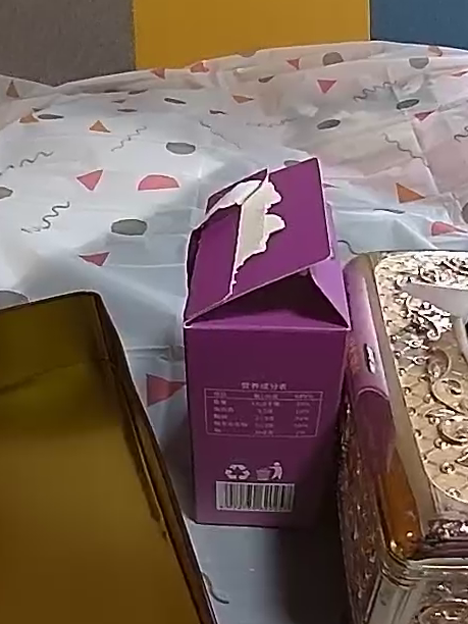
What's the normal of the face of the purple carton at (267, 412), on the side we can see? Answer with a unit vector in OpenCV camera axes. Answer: x=-0.03, y=0.56, z=-0.83
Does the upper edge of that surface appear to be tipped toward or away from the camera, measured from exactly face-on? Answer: Toward
